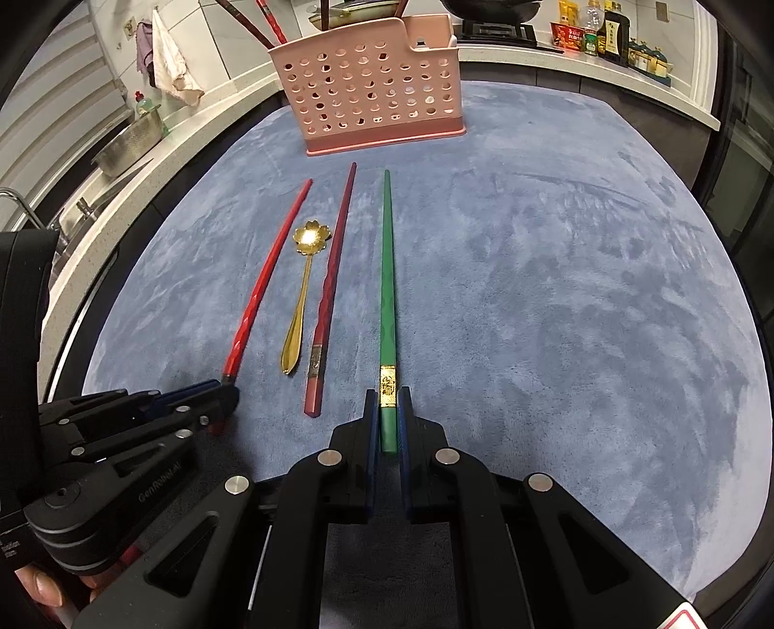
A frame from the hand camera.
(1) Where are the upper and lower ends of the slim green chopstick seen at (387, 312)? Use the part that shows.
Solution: (387, 170) and (387, 454)
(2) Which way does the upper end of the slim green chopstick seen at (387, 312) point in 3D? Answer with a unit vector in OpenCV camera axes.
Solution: x=0.00, y=-0.78, z=0.63
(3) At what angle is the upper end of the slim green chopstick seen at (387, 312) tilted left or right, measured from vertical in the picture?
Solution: 0°
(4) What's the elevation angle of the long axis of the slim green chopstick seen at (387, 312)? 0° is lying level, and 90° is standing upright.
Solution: 6°
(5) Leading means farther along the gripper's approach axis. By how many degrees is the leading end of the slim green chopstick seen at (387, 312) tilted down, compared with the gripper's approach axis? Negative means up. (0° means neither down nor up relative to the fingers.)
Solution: -38
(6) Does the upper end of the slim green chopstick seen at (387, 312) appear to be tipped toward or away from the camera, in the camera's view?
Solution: away
